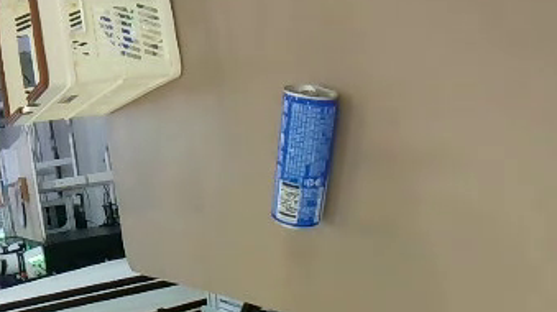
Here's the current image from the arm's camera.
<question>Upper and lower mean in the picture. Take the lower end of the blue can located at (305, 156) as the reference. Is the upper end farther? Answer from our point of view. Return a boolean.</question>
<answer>False</answer>
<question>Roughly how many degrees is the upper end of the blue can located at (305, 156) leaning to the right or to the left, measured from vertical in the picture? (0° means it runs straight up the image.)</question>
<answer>To the right by 7°.</answer>
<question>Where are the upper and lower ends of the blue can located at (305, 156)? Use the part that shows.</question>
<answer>(313, 85) and (295, 228)</answer>
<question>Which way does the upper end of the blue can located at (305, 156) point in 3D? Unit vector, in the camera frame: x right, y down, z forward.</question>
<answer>[0.11, -0.95, -0.30]</answer>
